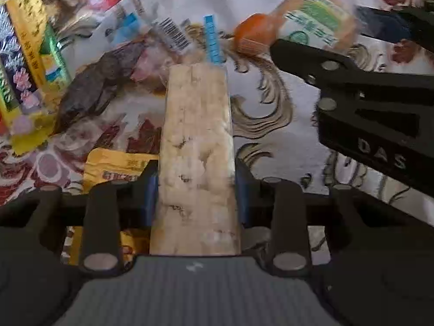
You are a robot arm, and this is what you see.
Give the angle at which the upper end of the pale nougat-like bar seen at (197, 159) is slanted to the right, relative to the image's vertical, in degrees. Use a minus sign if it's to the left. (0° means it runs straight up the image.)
2
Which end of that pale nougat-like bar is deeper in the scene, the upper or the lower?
the upper end
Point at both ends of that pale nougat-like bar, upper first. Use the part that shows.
(199, 62) and (194, 255)
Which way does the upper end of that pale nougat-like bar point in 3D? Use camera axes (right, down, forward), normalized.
[-0.02, -0.81, 0.59]
